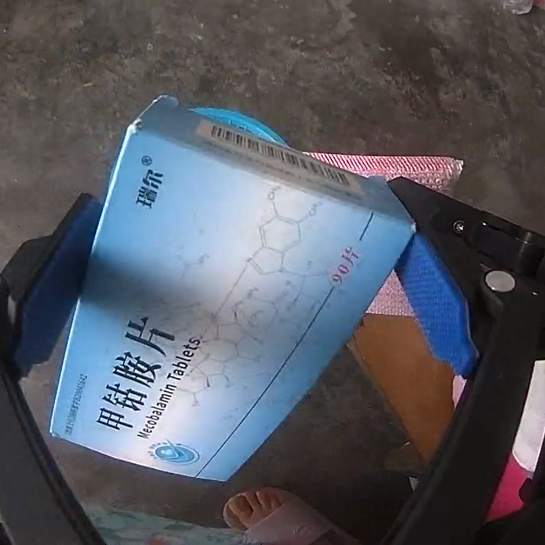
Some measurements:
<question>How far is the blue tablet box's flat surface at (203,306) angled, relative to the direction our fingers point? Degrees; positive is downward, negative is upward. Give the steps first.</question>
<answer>Normal (right, down, forward): [0.13, 0.53, -0.84]
Fingers: [-0.07, -0.64, 0.76]
Result: -8</answer>
